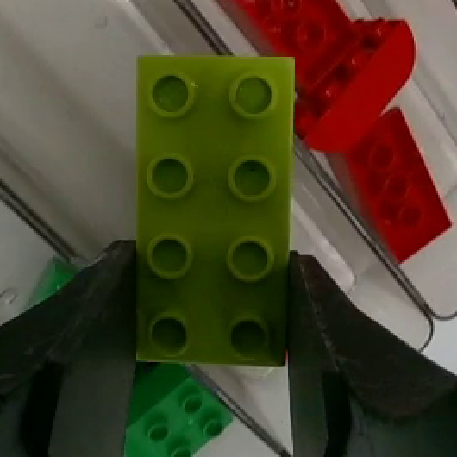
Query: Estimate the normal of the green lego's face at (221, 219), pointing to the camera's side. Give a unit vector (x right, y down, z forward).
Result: (-0.03, 0.10, -0.99)
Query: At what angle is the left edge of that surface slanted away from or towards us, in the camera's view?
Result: 2 degrees away from us
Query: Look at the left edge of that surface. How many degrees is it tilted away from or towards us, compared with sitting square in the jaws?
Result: 0 degrees
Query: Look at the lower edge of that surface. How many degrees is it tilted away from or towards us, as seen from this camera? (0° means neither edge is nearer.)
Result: 5 degrees away from us
